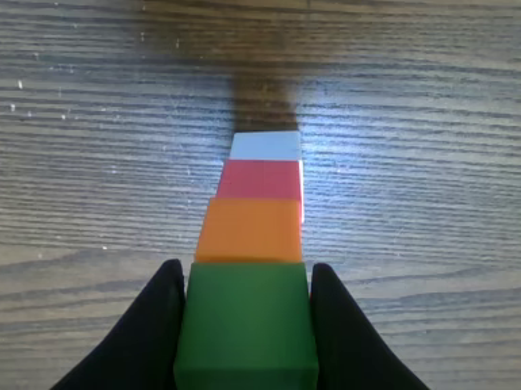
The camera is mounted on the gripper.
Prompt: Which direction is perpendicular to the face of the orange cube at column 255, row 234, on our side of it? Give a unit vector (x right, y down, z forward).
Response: x=0.03, y=-0.85, z=-0.53

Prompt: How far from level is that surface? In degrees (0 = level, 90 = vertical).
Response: 89 degrees

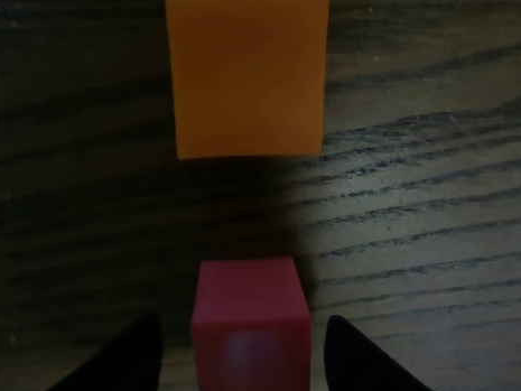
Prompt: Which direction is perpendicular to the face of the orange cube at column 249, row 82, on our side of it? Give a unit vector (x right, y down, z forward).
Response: x=0.10, y=0.34, z=-0.93

